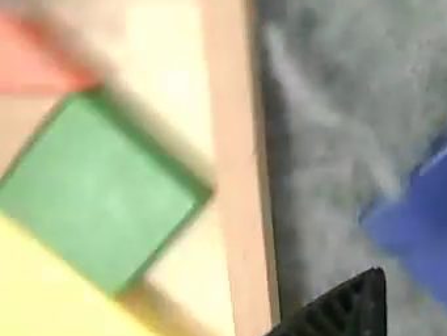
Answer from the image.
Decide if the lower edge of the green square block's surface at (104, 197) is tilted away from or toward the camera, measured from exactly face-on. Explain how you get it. Normal (right, down, forward): x=-0.27, y=0.27, z=-0.92
Result: Away from the camera
